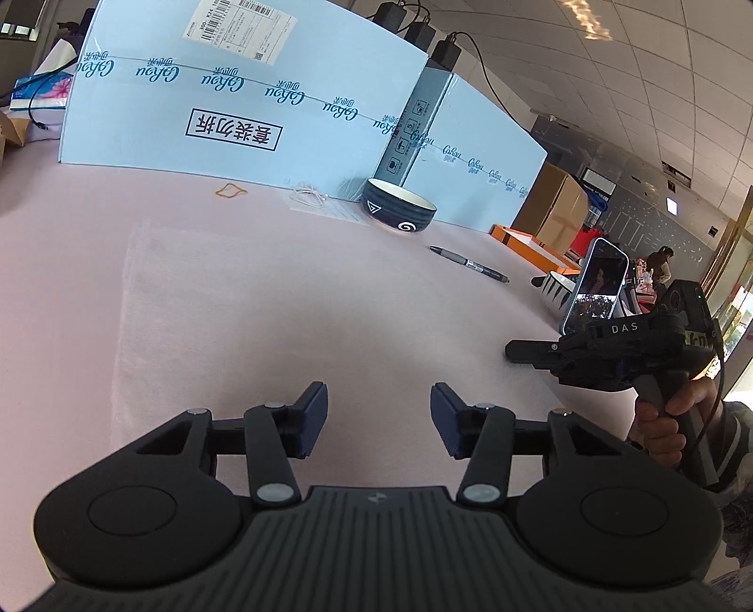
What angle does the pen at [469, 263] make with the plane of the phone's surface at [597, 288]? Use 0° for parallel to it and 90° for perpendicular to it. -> 10 degrees
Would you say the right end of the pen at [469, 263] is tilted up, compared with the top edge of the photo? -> nope
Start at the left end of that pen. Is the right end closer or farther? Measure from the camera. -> farther
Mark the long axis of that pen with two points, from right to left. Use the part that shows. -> [509, 281] and [429, 246]
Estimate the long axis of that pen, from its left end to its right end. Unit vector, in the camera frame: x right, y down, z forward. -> (0.93, 0.32, 0.19)
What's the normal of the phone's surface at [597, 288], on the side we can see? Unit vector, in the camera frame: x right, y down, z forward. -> (0.00, 0.03, -1.00)
